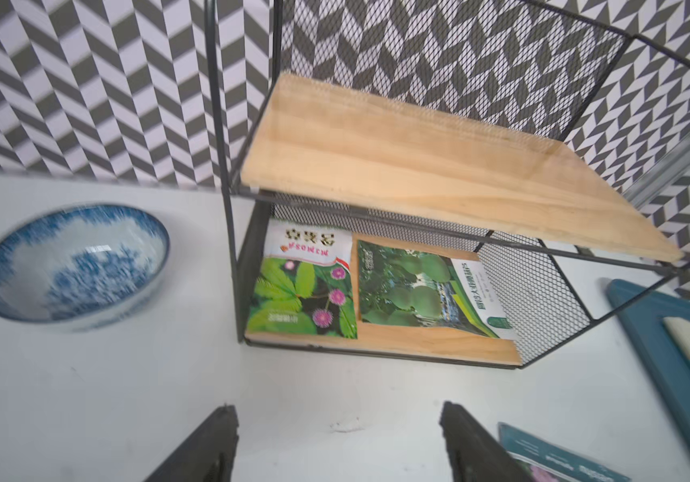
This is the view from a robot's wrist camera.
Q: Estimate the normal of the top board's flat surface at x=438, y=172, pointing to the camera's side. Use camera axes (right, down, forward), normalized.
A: [0.25, -0.68, -0.69]
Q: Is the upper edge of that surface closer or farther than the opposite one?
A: Farther.
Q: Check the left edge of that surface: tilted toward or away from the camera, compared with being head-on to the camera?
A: Toward the camera.
